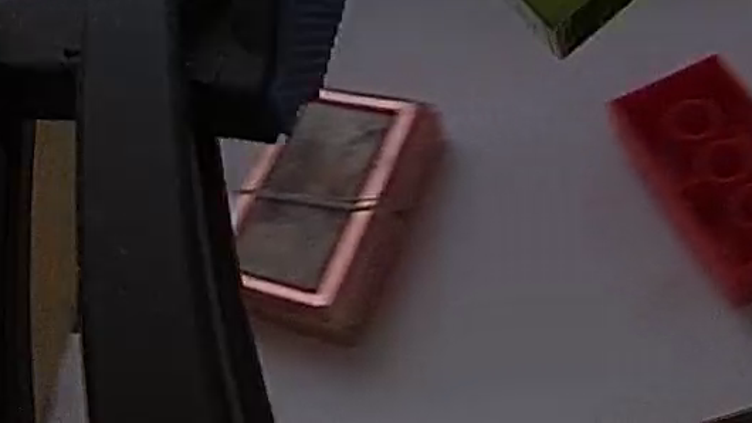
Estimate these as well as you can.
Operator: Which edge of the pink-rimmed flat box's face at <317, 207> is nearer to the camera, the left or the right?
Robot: the right edge
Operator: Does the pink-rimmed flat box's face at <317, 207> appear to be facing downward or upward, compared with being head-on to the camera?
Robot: upward
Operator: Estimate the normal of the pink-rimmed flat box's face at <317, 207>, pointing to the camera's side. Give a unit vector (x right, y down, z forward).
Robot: [-0.29, -0.52, -0.80]
